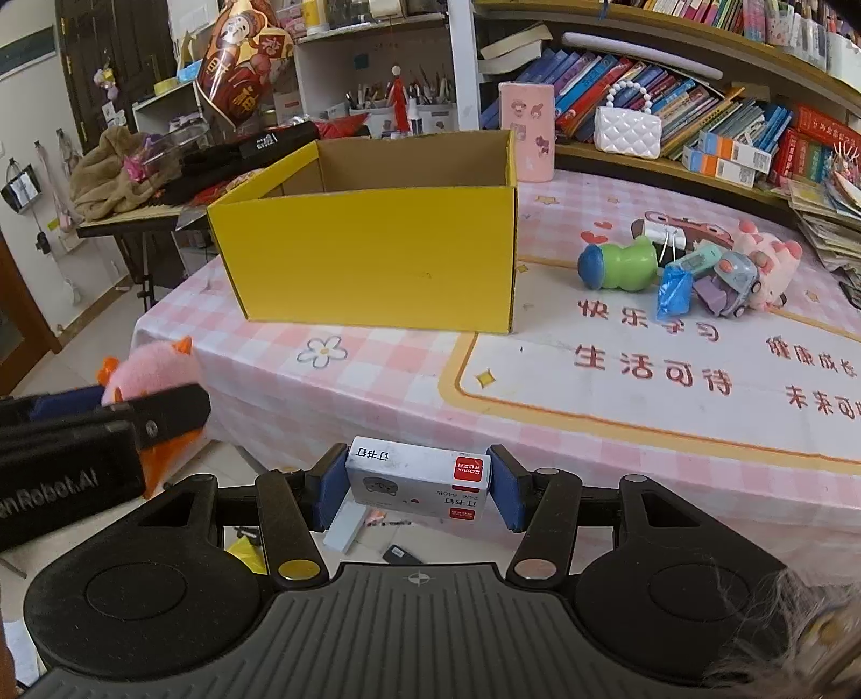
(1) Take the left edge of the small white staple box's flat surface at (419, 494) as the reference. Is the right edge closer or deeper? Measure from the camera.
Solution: closer
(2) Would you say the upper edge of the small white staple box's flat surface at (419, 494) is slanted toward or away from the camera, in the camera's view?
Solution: toward the camera
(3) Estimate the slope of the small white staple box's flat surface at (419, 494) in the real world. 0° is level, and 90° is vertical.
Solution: 83°
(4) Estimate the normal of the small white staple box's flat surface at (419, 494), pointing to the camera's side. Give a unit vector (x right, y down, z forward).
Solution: (-0.15, 0.57, -0.81)
